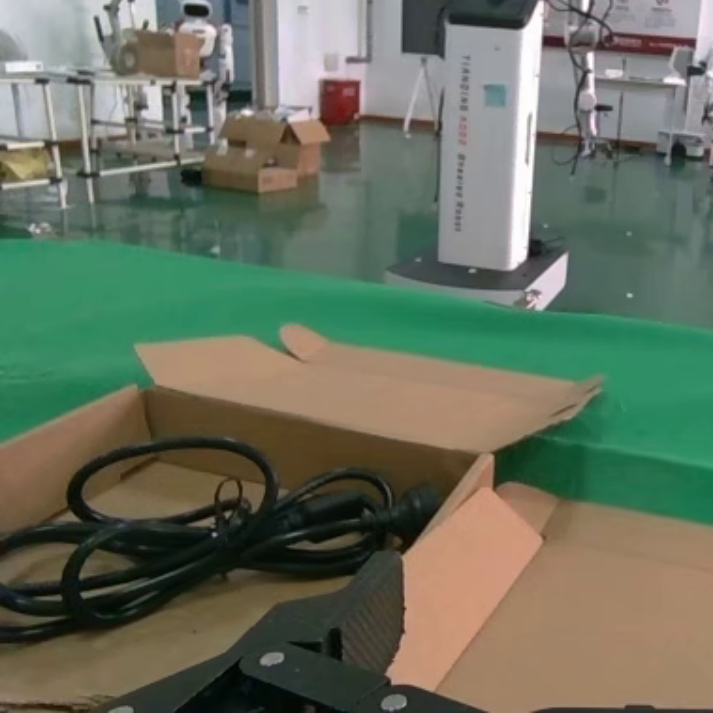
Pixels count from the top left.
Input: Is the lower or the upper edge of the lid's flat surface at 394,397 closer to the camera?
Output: the lower edge
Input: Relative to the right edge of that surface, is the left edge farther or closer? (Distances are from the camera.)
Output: closer
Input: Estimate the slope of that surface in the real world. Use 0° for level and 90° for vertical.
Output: 14°
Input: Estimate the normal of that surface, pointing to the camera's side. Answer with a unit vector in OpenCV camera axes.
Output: (0.09, -0.98, -0.18)
